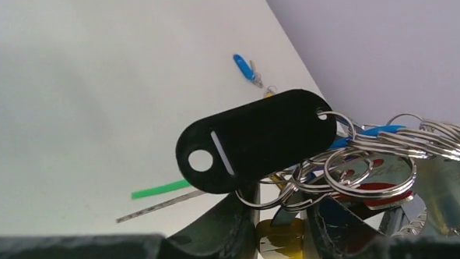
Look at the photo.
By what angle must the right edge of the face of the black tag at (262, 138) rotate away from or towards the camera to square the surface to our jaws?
turn it 17 degrees towards the camera
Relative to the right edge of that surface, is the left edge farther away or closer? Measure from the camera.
closer
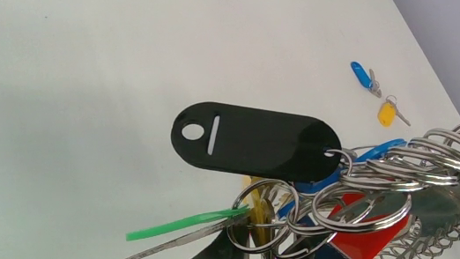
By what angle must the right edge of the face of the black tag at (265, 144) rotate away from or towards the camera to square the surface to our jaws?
turn it 11 degrees towards the camera
